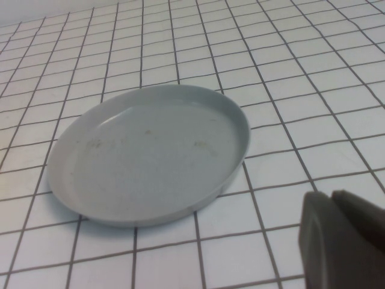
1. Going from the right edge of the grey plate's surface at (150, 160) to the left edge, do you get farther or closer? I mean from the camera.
farther
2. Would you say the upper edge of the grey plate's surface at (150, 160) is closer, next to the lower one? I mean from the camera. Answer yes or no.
no
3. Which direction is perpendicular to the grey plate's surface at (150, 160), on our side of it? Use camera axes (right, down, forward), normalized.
x=-0.18, y=-0.75, z=-0.63
